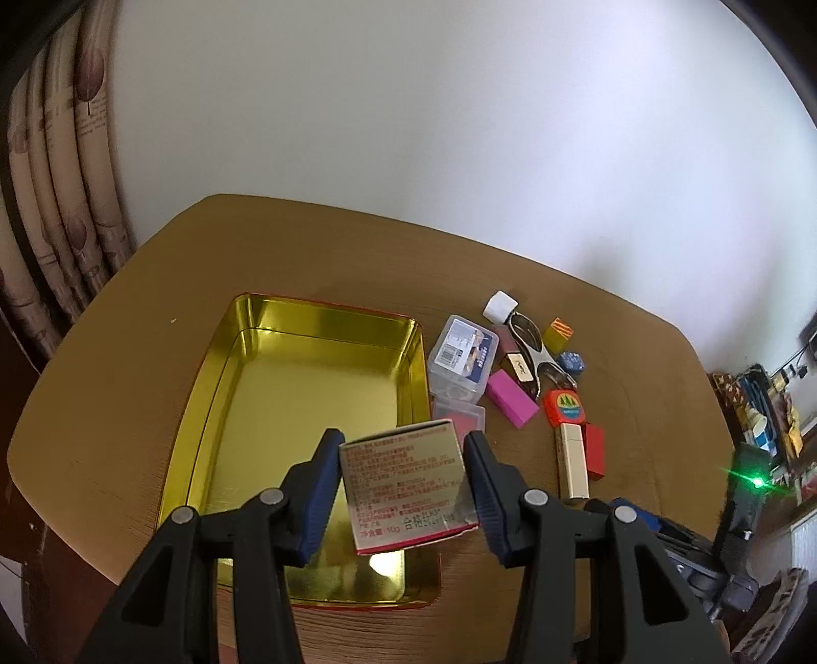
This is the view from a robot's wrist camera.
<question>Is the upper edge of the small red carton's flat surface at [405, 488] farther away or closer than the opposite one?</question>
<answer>farther away</answer>
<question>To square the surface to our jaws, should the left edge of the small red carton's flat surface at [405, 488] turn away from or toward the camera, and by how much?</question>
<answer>turn it toward the camera by 3 degrees</answer>
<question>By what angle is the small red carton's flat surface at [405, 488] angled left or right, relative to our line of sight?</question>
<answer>left by 2 degrees</answer>
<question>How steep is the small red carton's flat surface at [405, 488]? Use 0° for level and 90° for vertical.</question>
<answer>14 degrees</answer>
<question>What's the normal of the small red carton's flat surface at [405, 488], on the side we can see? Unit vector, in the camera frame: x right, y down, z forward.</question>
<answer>[-0.03, -0.65, -0.76]</answer>
